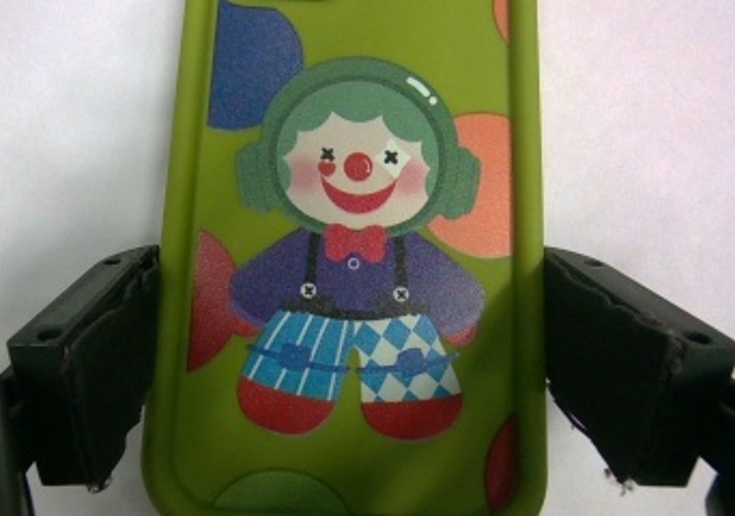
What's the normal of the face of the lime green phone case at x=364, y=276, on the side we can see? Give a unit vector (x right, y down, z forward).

[0.12, -0.15, -0.98]

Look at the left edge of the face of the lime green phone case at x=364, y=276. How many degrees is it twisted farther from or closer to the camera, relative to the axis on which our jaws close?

1 deg farther from the camera

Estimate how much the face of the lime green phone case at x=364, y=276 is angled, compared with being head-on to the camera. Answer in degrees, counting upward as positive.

6

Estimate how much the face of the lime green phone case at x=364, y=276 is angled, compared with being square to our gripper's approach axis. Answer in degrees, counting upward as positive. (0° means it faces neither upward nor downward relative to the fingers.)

26

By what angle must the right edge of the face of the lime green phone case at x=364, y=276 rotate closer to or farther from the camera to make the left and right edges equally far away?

Turn it 7 deg closer to the camera

